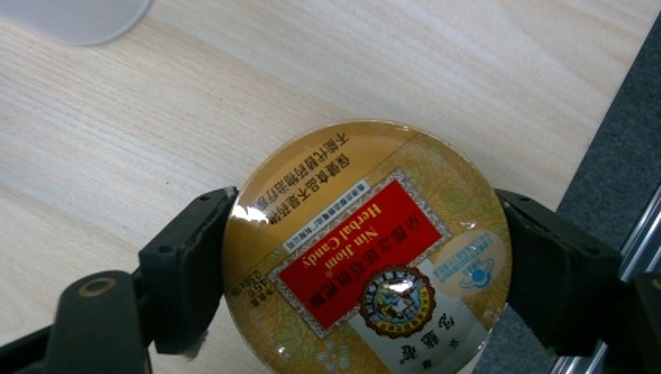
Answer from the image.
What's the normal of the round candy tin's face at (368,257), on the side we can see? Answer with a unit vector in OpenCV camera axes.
x=0.01, y=0.05, z=-1.00
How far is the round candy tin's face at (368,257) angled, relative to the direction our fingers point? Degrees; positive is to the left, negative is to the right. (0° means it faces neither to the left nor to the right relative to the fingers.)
0
